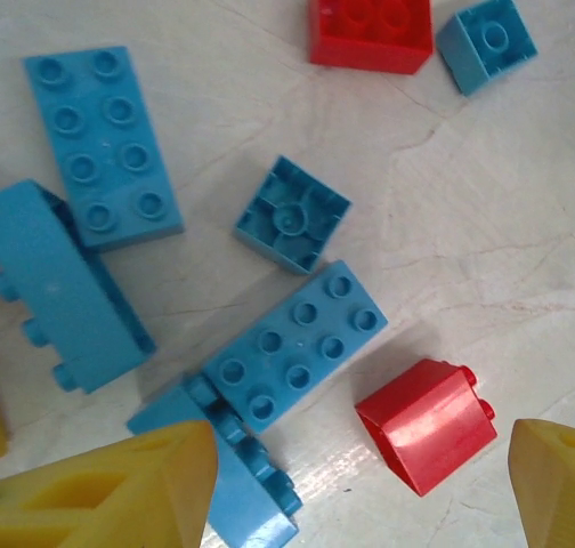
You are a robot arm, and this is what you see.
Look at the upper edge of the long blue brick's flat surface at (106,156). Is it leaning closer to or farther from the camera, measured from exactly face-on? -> Farther from the camera.
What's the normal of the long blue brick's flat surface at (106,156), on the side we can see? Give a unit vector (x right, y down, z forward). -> (0.20, -0.09, -0.98)
